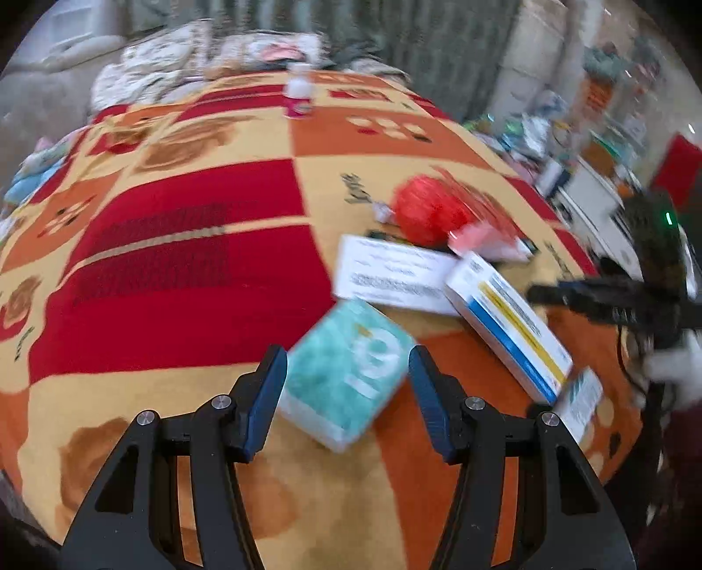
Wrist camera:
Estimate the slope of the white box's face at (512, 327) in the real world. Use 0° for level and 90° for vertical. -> 16°
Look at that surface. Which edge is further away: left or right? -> Right
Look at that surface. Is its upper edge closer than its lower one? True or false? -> False
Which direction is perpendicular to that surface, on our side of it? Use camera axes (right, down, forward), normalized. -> (0.13, -0.35, -0.93)
